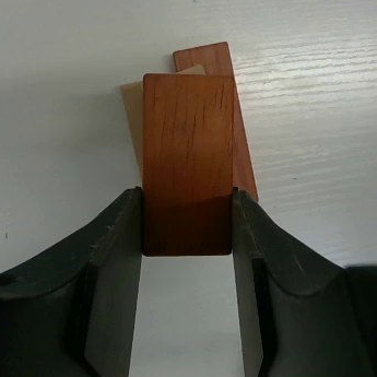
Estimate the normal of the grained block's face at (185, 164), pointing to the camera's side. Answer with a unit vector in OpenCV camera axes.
(0.02, 0.15, -0.99)
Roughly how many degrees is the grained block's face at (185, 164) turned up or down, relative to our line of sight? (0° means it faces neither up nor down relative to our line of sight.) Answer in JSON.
{"direction": "down", "degrees": 5}
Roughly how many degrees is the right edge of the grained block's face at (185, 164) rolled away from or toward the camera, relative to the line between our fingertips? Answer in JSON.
{"direction": "away", "degrees": 3}
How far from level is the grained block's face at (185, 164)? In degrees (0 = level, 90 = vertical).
4 deg.
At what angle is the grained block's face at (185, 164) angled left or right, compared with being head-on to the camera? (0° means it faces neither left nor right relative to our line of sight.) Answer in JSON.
{"direction": "right", "degrees": 1}
